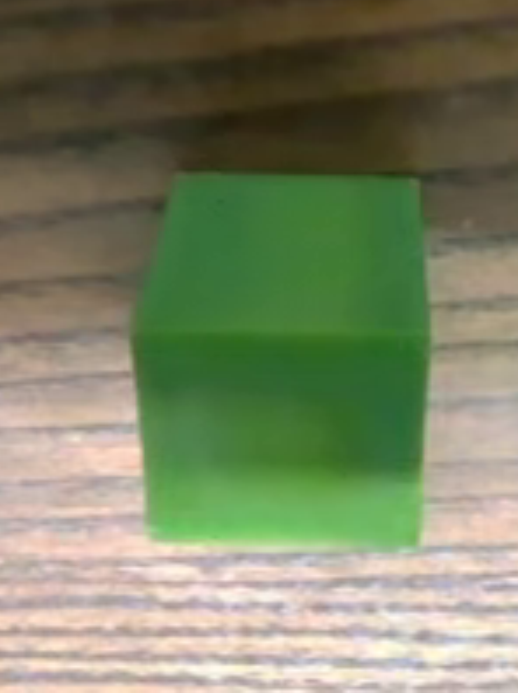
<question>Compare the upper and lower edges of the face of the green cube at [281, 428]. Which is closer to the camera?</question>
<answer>The upper edge.</answer>
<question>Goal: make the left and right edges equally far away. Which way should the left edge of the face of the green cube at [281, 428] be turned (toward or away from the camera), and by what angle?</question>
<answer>Turn it 4 degrees toward the camera.</answer>
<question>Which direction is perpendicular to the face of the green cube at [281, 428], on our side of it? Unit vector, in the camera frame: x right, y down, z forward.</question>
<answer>[-0.08, 0.56, -0.82]</answer>
